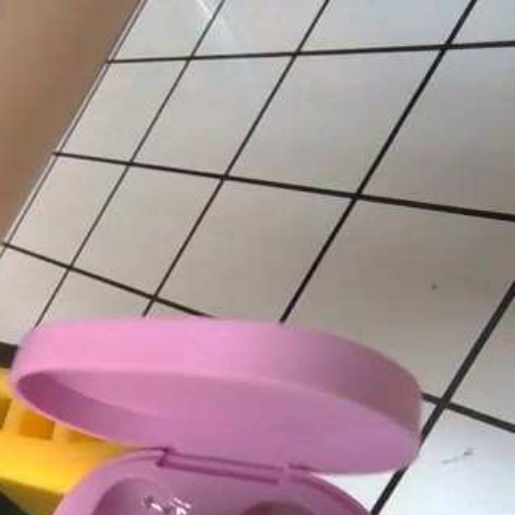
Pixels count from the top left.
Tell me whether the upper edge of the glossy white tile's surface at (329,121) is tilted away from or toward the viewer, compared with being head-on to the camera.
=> away
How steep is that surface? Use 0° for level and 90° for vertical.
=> 0°
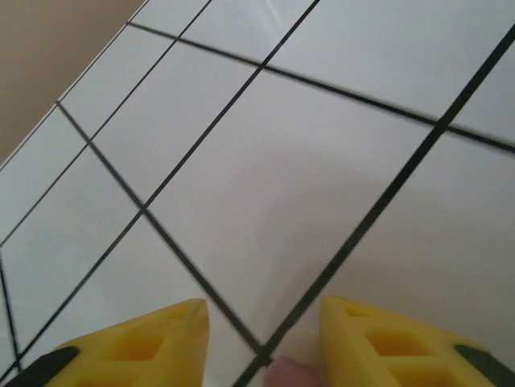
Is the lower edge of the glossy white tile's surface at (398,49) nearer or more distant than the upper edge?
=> nearer
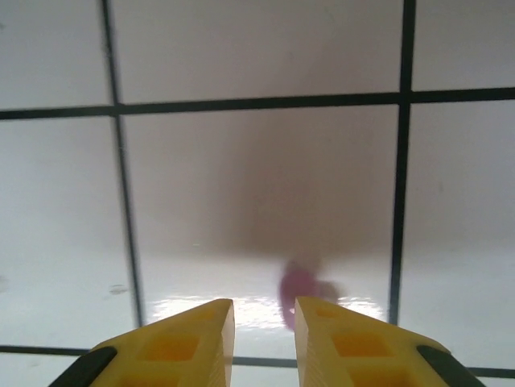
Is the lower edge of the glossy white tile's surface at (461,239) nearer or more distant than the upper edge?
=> more distant
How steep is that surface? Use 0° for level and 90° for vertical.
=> 0°
